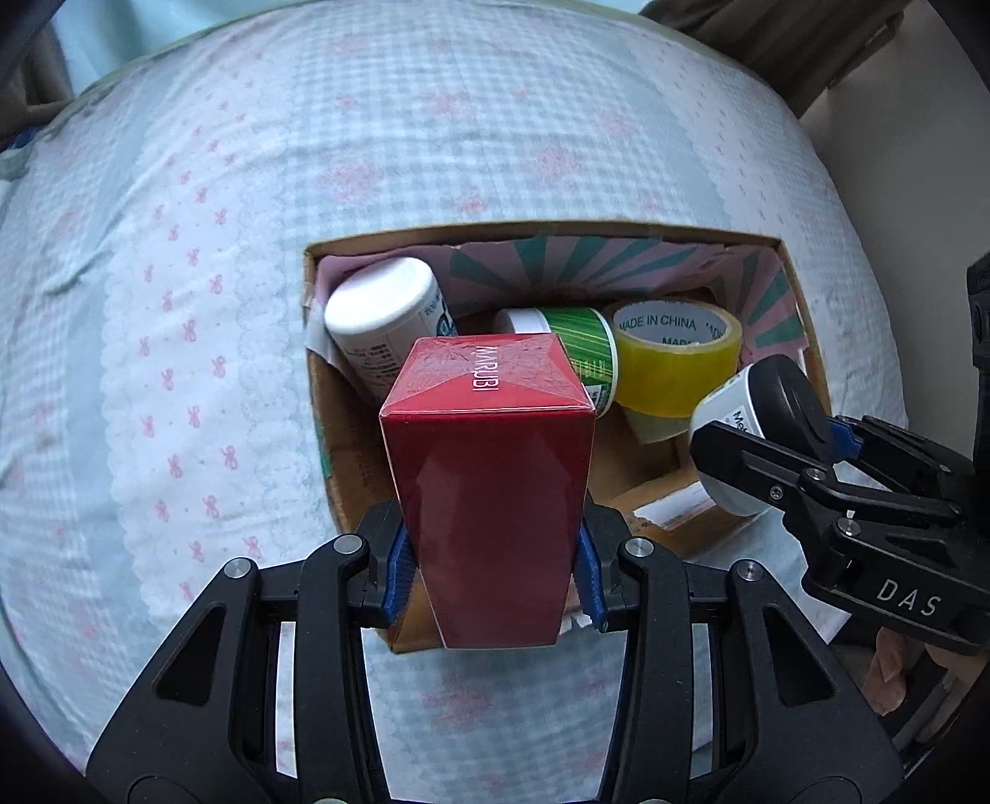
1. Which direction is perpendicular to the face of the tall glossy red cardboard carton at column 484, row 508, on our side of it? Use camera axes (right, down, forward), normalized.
[0.00, 0.43, -0.91]
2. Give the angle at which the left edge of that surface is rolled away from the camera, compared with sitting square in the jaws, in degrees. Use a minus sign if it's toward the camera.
1
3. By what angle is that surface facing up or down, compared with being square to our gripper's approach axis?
down by 7 deg
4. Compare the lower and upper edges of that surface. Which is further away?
the lower edge
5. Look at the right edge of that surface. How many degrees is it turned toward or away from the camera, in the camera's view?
toward the camera by 2 deg
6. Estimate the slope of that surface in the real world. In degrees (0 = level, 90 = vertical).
34 deg
